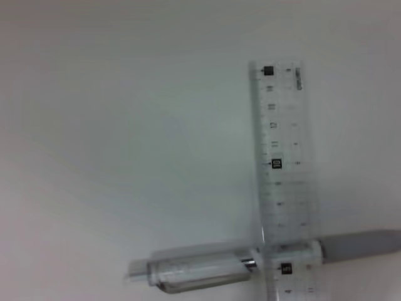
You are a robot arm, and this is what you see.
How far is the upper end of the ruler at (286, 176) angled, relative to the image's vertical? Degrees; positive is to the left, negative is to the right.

4

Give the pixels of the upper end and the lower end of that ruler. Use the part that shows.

(278, 58) and (296, 300)

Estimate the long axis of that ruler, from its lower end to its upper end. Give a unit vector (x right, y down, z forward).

x=-0.04, y=-0.99, z=0.14

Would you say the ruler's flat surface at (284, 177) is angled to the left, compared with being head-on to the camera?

no

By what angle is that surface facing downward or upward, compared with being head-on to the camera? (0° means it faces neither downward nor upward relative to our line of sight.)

4 degrees up

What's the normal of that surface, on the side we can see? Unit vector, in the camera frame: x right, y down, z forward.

x=0.08, y=-0.14, z=-0.99

